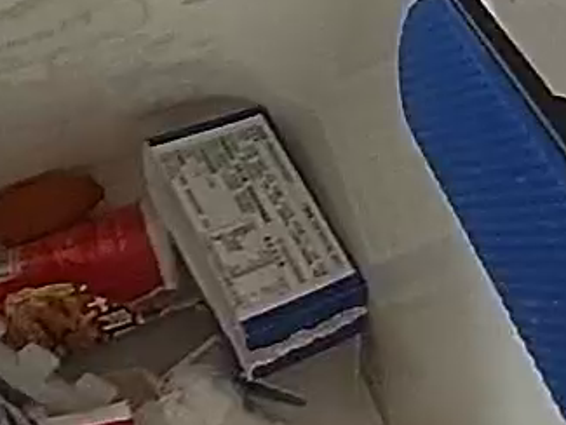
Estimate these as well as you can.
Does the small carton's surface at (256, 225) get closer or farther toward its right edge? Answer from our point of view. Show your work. Normal (right, down, forward): [0.28, -0.40, -0.88]
Result: farther
